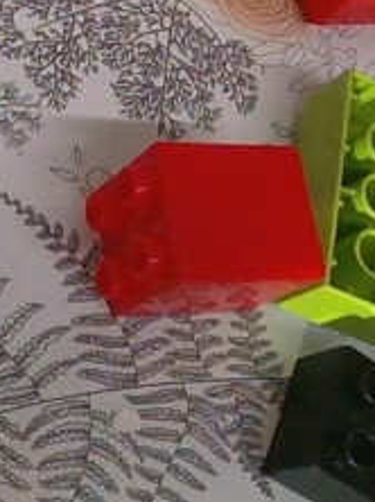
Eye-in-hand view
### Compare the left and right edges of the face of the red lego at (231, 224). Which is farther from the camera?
The right edge

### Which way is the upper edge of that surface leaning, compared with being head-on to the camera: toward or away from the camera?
Away from the camera

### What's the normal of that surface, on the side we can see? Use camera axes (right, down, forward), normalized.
[0.50, -0.27, -0.82]

